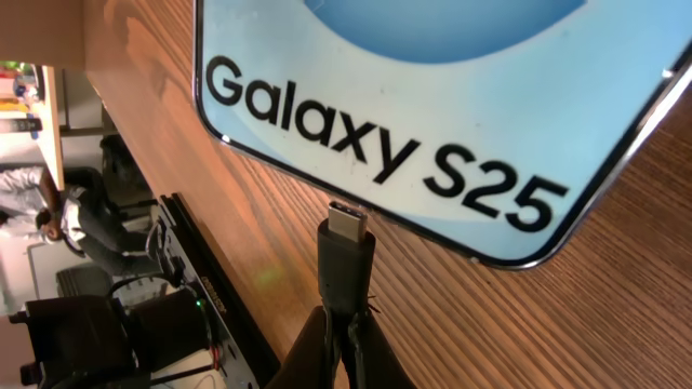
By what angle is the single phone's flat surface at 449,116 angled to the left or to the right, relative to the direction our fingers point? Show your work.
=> Normal (right, down, forward): [-0.38, 0.35, -0.86]
Fingers: [0.00, -0.42, 0.91]
Result: 22 deg left.
